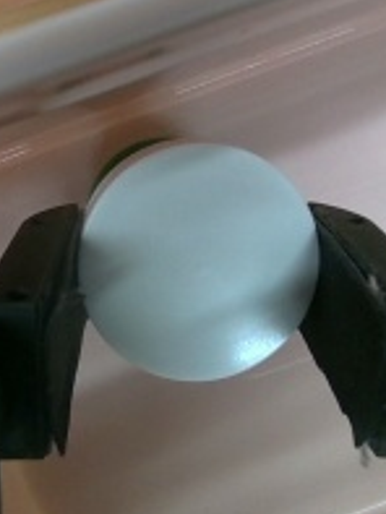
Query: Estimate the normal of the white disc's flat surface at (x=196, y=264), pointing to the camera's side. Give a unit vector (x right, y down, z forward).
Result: (0.12, 0.18, -0.98)
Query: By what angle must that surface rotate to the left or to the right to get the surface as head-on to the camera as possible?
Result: Turn it to the left by 8°.
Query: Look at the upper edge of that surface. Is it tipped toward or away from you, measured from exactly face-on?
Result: Toward me.
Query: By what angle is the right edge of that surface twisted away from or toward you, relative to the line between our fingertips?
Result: Away from me by 2°.
